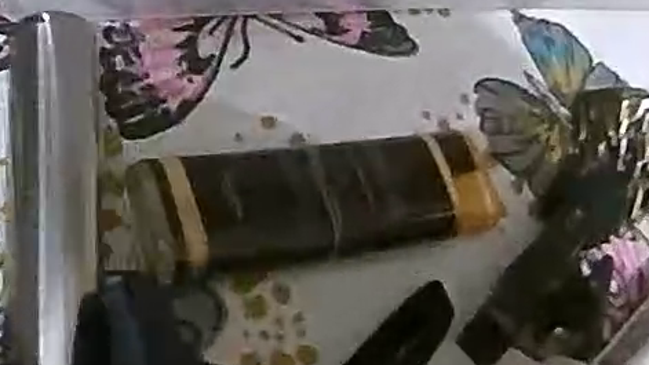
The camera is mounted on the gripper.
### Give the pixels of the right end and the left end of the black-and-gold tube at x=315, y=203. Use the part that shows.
x=501, y=172 and x=127, y=228

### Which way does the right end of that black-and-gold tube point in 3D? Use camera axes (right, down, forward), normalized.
x=0.81, y=-0.10, z=0.58

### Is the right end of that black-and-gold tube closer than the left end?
No

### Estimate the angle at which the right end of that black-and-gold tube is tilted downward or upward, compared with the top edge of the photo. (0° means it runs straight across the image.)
Upward by 9 degrees

